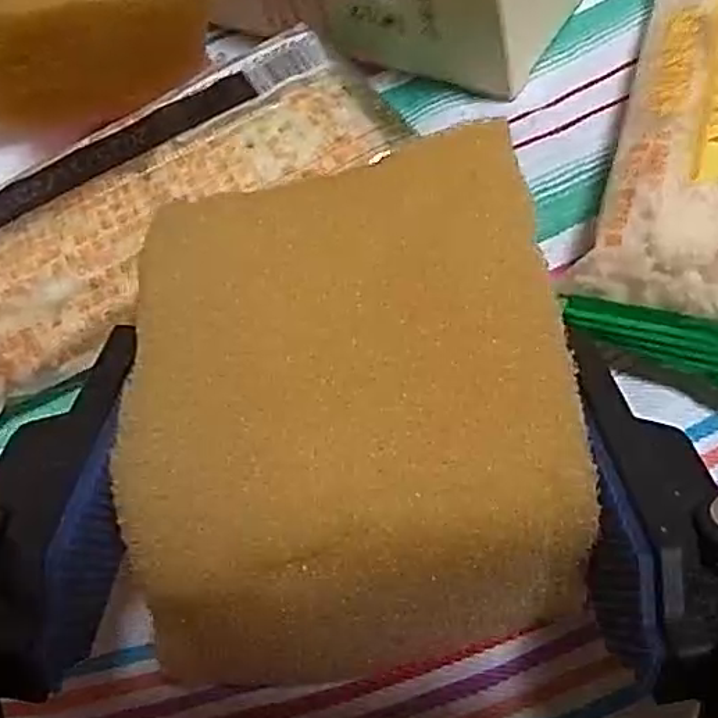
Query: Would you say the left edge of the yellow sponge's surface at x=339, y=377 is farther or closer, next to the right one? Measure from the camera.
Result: Farther
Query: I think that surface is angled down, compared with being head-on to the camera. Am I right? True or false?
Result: False
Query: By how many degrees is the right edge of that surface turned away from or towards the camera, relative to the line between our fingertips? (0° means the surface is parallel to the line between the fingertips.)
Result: 8 degrees towards
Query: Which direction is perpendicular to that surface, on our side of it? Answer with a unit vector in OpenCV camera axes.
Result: [-0.13, -0.55, -0.82]
